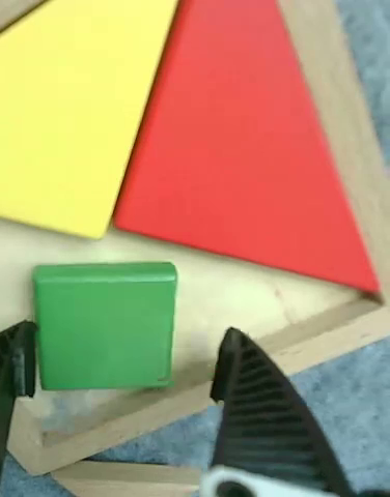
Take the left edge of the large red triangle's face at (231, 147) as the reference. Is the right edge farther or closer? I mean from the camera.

Farther.

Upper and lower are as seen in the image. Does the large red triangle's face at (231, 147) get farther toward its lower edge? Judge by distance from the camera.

Yes.

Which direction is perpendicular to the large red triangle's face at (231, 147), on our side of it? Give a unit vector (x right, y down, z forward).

[0.23, 0.41, -0.88]

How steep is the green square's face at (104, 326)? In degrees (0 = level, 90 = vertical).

1 deg.

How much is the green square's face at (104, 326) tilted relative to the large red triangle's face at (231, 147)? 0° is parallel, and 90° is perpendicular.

2 deg.

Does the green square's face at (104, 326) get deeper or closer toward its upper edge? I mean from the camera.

Closer.

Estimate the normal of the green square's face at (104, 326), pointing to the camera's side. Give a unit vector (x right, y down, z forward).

[0.21, 0.43, -0.88]

